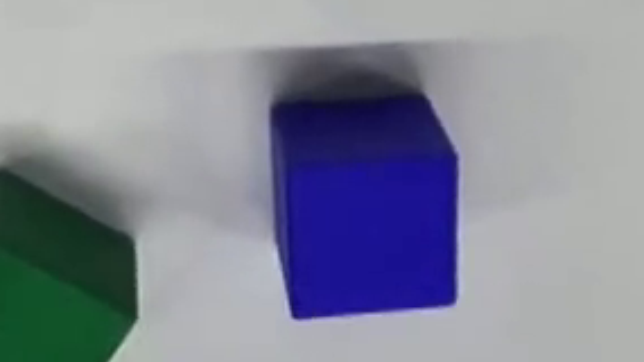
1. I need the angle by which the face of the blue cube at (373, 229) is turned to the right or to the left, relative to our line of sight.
9° right.
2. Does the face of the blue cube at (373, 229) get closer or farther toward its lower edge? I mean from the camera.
Farther.
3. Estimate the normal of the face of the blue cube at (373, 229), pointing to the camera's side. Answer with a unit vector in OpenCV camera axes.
[0.12, 0.40, -0.91]
